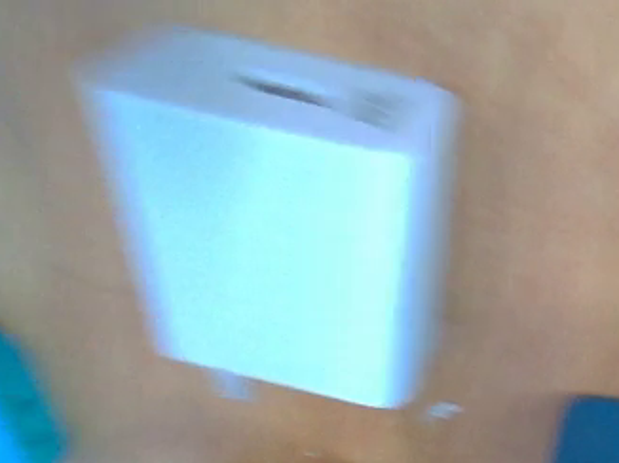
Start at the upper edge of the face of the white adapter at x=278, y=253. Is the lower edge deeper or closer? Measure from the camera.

deeper

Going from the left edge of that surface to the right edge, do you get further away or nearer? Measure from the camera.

nearer

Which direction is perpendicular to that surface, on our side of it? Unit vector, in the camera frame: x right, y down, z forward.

[-0.40, 0.47, -0.78]

